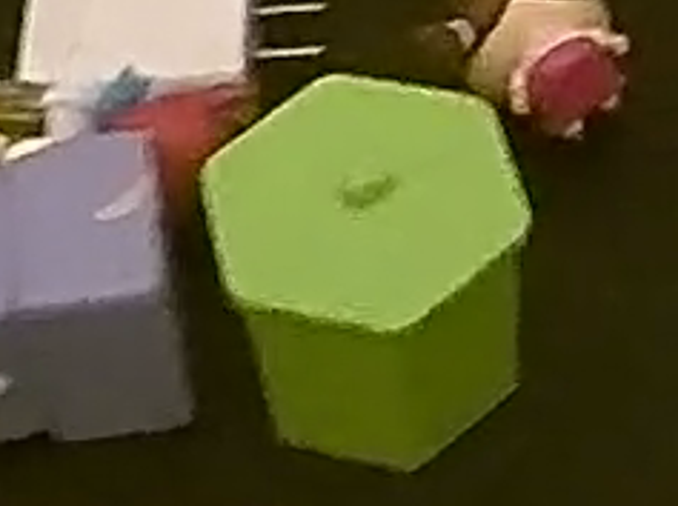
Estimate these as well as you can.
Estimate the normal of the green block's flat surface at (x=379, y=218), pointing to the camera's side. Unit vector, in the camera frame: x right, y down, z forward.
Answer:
x=-0.11, y=-0.61, z=-0.79
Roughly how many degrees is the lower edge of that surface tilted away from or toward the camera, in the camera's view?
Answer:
38° toward the camera
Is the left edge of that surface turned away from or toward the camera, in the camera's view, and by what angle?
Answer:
7° away from the camera
